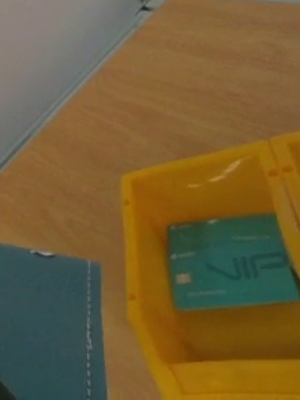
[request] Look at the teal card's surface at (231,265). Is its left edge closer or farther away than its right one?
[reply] farther away
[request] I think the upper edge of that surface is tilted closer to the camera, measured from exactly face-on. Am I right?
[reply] no
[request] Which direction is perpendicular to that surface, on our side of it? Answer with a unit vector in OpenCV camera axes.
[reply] x=-0.35, y=-0.57, z=-0.75
